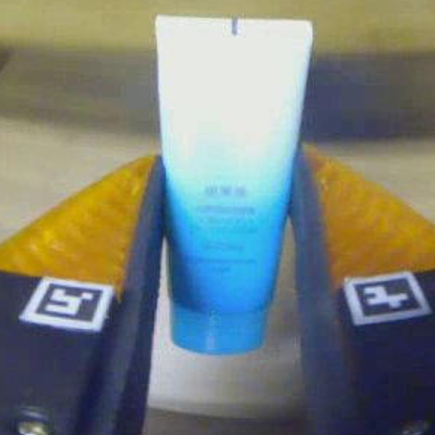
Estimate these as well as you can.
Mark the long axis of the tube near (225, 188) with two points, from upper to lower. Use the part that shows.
(240, 18) and (210, 352)
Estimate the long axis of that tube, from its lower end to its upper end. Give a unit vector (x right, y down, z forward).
[0.06, -0.84, -0.54]
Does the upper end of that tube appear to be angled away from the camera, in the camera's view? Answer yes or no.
No.
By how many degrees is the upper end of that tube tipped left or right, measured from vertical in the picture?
5° right.
